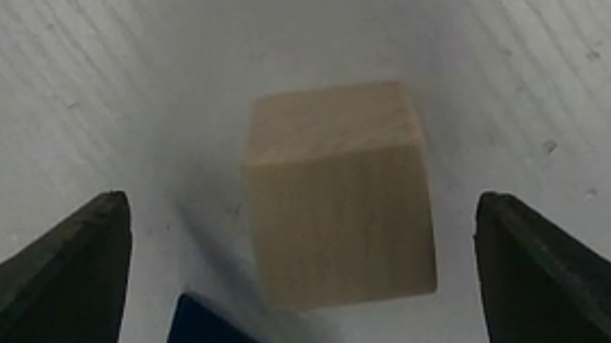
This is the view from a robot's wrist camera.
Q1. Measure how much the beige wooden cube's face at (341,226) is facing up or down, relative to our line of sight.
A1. down by 30 deg

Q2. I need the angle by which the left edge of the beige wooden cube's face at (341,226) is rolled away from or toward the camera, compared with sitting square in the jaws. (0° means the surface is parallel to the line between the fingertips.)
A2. away by 2 deg

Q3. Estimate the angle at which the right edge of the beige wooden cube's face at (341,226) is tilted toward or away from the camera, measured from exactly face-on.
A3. 0 deg

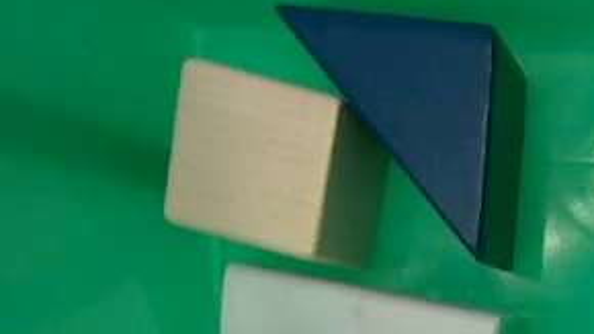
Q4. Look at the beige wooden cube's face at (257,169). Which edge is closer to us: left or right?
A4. right

